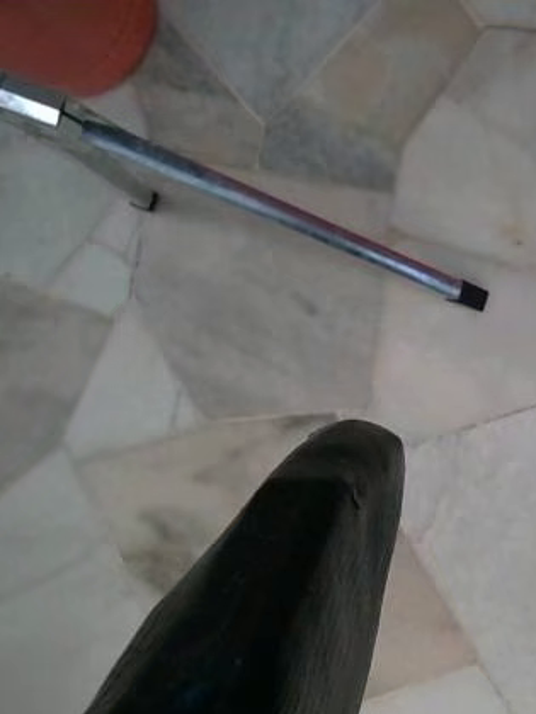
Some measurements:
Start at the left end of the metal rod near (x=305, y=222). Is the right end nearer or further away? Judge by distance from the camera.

further away

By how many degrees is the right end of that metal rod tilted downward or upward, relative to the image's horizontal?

23 deg downward

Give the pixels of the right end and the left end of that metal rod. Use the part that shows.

(x=486, y=301) and (x=78, y=124)

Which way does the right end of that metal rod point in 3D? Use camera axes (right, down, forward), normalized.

(0.90, 0.26, 0.35)

